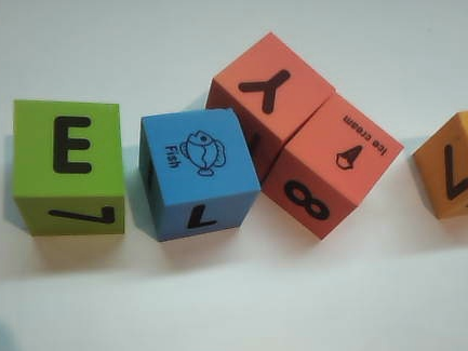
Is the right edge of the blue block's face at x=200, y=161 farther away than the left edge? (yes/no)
Yes.
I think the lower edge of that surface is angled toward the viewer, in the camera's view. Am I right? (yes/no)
Yes.
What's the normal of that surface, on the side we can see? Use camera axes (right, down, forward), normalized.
x=0.20, y=-0.47, z=-0.86
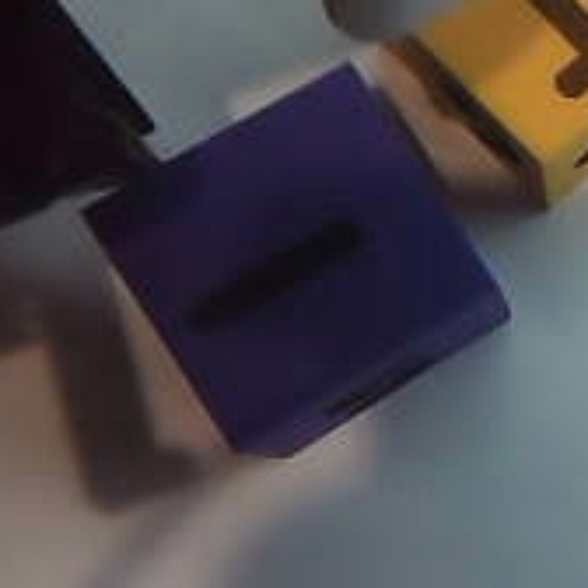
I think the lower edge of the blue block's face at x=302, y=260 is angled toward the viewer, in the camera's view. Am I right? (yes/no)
Yes.
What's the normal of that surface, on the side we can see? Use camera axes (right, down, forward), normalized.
x=-0.16, y=-0.12, z=-0.98
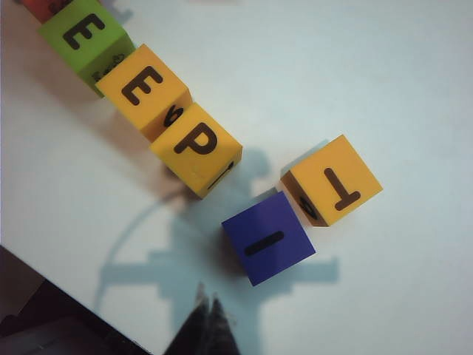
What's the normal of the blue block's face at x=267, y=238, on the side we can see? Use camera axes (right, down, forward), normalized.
x=0.01, y=-0.15, z=-0.99
